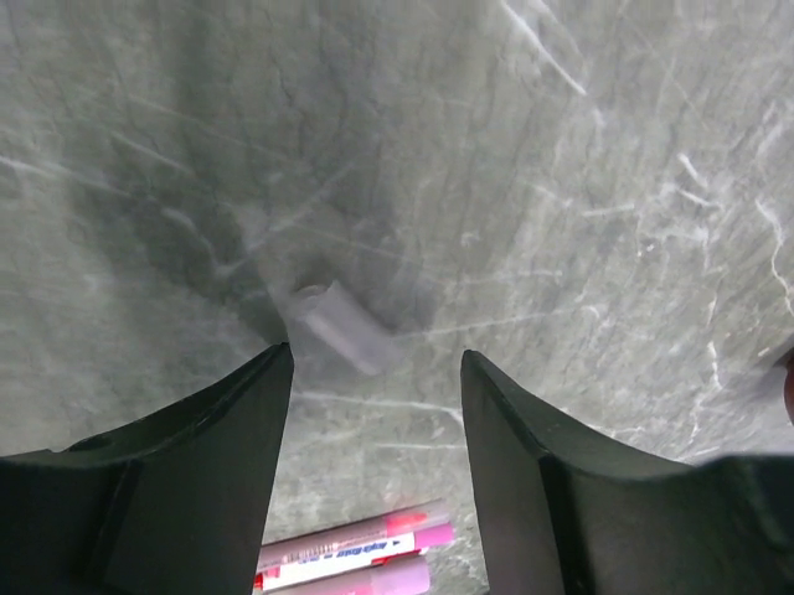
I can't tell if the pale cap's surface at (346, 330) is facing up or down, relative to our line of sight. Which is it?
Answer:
down
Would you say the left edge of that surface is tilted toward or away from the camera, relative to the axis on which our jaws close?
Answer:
toward the camera
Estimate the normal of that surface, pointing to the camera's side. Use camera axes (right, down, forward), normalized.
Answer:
(0.32, 0.68, -0.66)
